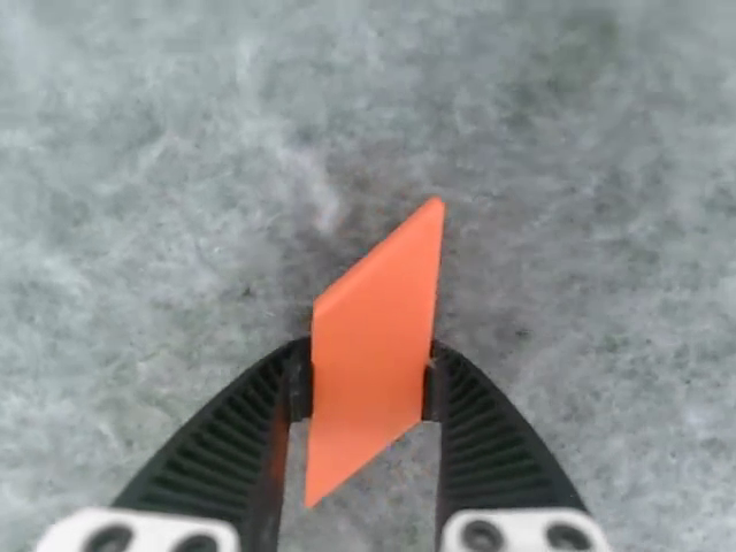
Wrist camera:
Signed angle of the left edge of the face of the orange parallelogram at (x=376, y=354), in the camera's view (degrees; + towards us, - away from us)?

2

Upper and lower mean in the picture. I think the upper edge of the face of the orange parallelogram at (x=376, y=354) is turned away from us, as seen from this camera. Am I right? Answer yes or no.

No.

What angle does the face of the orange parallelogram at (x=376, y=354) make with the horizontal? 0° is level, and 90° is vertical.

3 degrees.

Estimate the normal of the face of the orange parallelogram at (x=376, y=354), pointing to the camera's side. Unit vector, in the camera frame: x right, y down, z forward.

[0.01, 0.27, -0.96]

